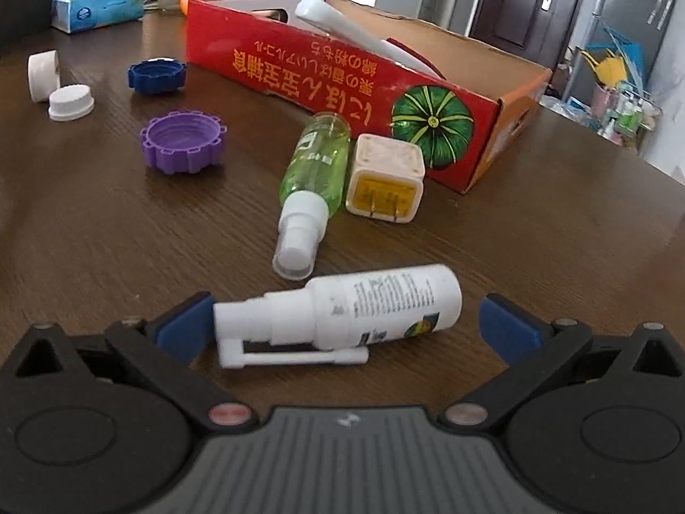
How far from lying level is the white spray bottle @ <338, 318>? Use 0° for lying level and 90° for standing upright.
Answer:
9 deg
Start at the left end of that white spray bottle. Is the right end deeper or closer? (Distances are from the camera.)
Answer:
Deeper
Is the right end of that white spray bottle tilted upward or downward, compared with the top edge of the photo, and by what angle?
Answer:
Upward by 13 deg
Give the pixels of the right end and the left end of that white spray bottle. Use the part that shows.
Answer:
<460, 286> and <215, 342>
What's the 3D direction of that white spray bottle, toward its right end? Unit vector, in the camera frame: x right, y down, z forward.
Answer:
[0.95, -0.19, 0.23]
